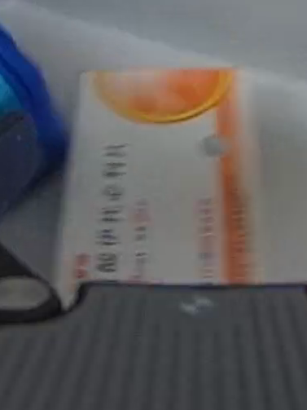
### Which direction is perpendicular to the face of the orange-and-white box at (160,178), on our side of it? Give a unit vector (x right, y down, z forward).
x=-0.07, y=-0.47, z=-0.88

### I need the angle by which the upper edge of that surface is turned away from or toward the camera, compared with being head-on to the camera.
away by 30 degrees

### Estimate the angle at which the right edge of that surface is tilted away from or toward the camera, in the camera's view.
toward by 4 degrees

